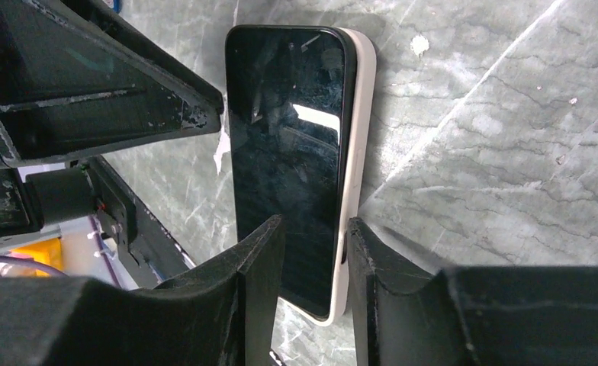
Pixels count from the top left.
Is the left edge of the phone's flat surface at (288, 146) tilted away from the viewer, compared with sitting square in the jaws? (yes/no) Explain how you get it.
Normal (right, down, forward): x=-0.65, y=0.29, z=-0.70
Line between the fingertips: x=1.00, y=0.00, z=-0.10
Result: Yes
